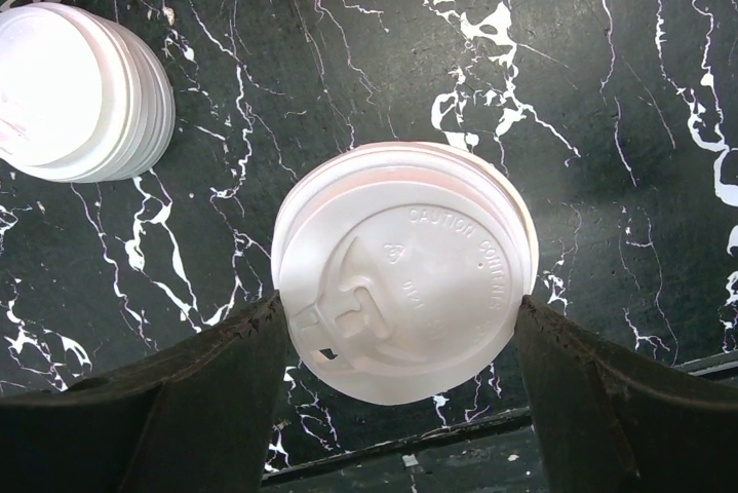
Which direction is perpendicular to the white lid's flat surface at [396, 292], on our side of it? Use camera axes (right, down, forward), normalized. [0.05, 0.35, -0.93]
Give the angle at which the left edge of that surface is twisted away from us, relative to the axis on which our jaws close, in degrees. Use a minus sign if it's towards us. -7
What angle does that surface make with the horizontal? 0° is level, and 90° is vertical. 10 degrees
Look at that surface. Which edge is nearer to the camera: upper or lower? Upper
